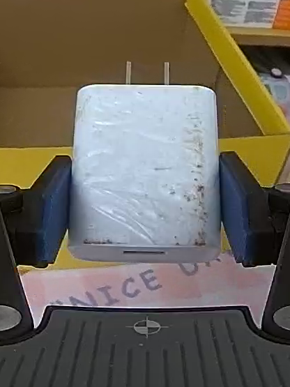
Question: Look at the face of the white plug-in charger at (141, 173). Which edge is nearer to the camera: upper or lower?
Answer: lower

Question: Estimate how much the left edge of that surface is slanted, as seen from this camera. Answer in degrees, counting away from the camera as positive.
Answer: 2

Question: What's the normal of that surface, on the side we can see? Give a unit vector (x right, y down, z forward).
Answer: [-0.03, -0.28, -0.96]

